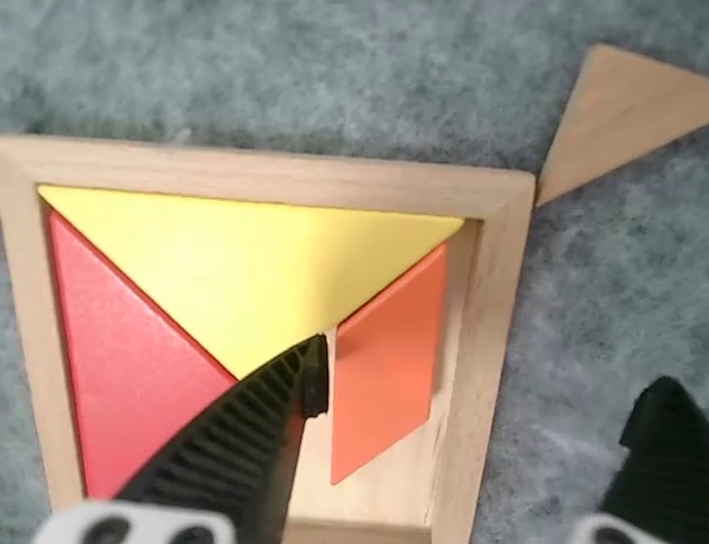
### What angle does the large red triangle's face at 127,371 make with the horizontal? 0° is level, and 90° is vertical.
2°

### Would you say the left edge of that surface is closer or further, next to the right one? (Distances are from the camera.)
further

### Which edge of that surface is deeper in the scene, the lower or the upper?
the lower edge

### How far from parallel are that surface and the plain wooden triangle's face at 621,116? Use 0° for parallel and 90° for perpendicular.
1°

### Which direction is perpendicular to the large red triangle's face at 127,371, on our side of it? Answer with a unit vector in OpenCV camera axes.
(-0.07, 0.36, -0.93)

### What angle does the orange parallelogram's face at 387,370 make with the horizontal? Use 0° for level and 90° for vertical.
2°

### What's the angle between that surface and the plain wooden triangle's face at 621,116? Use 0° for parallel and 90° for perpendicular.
3°

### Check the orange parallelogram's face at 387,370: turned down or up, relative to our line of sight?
down

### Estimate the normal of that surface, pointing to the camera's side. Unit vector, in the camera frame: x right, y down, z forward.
(-0.04, 0.38, -0.92)

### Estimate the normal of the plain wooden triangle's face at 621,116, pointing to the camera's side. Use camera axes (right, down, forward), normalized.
(-0.07, 0.34, -0.94)

